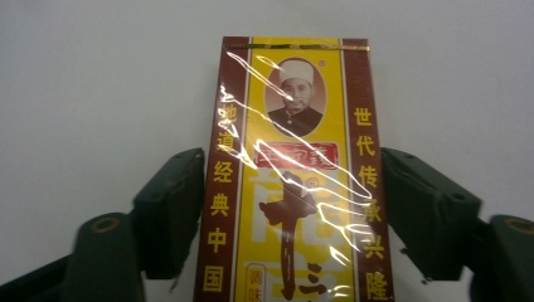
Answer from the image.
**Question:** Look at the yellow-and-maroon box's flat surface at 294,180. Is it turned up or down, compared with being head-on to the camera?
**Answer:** Up.

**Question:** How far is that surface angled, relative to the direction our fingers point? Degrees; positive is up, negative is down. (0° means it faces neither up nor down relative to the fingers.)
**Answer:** 36

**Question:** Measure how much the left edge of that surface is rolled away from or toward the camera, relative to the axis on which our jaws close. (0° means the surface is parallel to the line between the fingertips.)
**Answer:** Away by 1°.

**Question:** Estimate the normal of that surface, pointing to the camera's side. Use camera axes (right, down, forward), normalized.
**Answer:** [-0.01, -0.30, -0.95]

